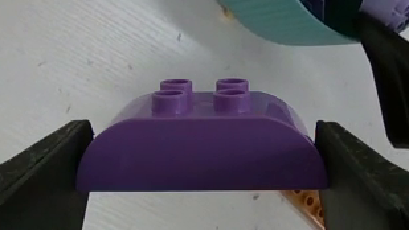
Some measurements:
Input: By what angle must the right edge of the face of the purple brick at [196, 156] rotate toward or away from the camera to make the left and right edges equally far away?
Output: Turn it away from the camera by 5 degrees.
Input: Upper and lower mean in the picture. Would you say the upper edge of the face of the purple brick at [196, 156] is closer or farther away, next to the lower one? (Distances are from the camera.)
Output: Closer.
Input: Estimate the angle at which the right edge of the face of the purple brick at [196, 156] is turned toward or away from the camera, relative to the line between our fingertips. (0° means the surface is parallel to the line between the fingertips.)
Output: Toward the camera by 2 degrees.
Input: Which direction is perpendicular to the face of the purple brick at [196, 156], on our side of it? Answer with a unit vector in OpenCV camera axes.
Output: x=-0.07, y=0.22, z=-0.97
